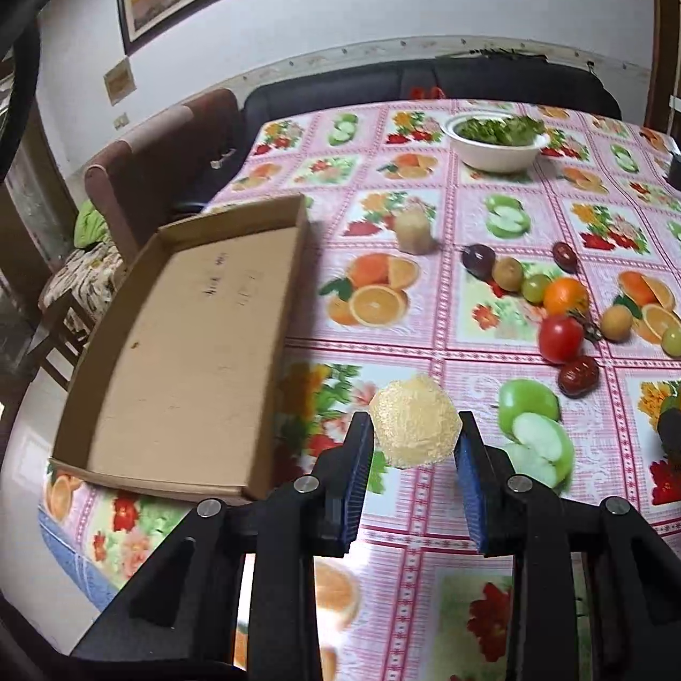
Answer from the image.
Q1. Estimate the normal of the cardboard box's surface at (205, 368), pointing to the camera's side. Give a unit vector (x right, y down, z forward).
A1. x=-0.20, y=-0.62, z=-0.76

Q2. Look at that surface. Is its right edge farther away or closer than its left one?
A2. Closer

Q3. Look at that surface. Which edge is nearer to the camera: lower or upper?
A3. Lower

